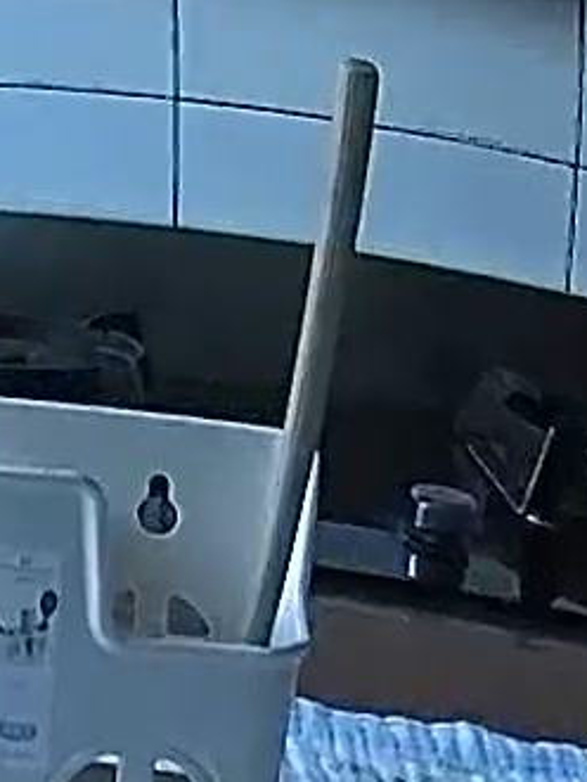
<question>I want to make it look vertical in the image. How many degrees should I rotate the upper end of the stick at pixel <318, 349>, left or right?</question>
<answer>turn it 10° left</answer>
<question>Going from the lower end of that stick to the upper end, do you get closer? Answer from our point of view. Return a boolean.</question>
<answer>true</answer>
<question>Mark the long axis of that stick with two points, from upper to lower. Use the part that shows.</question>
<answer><362, 59> and <255, 638></answer>
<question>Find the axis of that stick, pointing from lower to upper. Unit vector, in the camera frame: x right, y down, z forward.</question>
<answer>(0.19, -0.80, -0.56)</answer>
